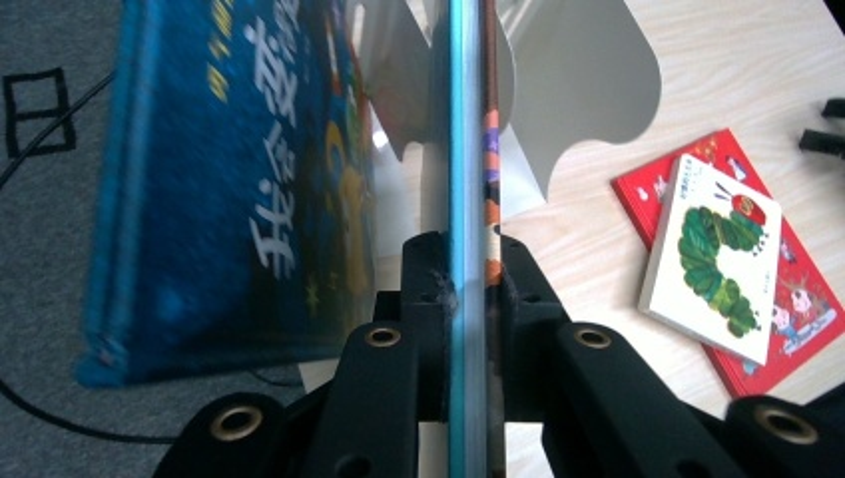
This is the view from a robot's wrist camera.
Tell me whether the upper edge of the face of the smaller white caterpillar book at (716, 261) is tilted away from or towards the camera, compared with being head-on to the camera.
Away.
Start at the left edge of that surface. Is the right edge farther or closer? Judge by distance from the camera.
Farther.
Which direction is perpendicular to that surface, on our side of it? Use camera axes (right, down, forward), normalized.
x=0.23, y=-0.29, z=-0.93
